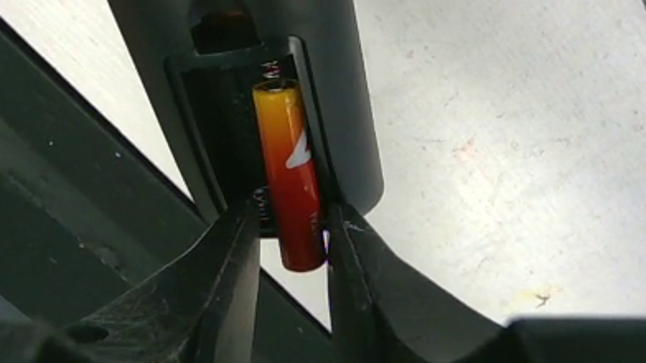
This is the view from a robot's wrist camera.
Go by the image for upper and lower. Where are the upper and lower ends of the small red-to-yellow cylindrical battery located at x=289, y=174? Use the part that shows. x=274, y=79 and x=305, y=271
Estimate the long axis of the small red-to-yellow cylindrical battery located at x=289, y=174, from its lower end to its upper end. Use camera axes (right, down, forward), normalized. [-0.11, -0.83, -0.55]
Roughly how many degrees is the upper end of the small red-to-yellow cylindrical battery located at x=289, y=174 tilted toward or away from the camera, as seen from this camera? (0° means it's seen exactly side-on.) Toward by 33°.
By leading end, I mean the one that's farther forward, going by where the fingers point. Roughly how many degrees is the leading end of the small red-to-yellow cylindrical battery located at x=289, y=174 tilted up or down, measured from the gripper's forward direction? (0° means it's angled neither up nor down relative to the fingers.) Up by 69°.
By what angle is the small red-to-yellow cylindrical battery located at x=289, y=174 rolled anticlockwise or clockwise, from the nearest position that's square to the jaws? Anticlockwise by 8°.
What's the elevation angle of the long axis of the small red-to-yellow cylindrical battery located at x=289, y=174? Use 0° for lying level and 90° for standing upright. 2°.
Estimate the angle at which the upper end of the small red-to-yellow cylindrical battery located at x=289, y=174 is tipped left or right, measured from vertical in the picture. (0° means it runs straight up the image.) Left by 9°.
